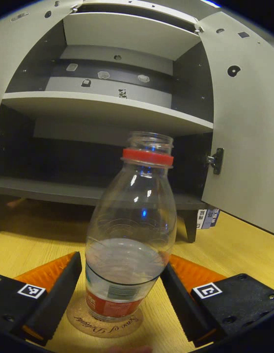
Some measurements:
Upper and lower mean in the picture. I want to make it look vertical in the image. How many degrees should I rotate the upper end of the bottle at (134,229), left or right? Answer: Turn it left by 12 deg.
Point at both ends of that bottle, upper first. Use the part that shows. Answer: (149,132) and (111,322)
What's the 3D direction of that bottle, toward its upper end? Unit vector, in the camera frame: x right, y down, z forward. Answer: x=0.14, y=-0.99, z=0.05
